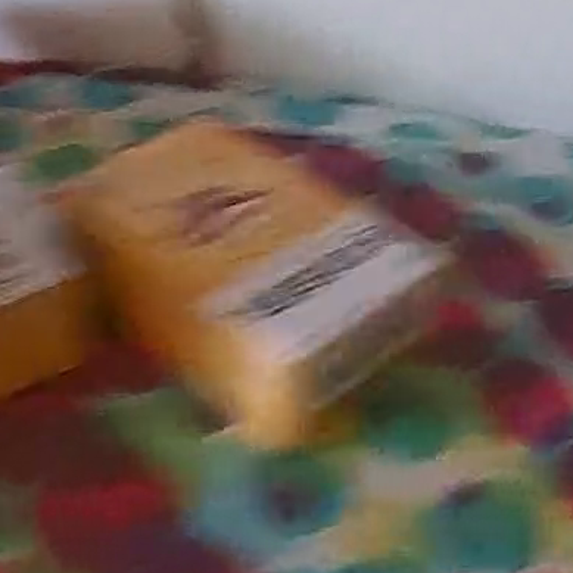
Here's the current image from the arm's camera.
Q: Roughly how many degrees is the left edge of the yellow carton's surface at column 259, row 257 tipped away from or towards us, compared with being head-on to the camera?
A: Towards by 2°
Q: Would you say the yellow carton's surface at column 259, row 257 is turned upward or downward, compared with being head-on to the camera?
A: Up
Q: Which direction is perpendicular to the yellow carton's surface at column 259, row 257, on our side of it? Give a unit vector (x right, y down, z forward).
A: (0.05, -0.73, -0.68)
